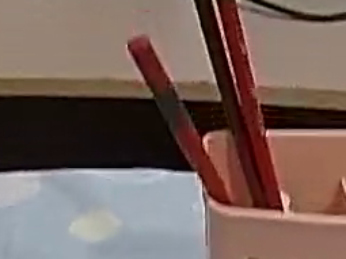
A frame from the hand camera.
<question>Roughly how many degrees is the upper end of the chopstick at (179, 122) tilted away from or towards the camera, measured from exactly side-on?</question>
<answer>40° towards</answer>
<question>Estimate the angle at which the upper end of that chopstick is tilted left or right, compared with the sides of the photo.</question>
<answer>28° left</answer>
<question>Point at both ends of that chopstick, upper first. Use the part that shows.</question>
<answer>(135, 37) and (224, 207)</answer>
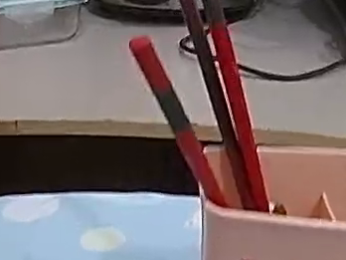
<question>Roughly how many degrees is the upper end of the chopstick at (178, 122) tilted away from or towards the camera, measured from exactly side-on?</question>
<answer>38° towards</answer>
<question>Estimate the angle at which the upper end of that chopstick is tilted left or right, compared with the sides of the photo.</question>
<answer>25° left</answer>
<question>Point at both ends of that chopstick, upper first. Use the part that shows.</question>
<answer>(137, 36) and (218, 208)</answer>
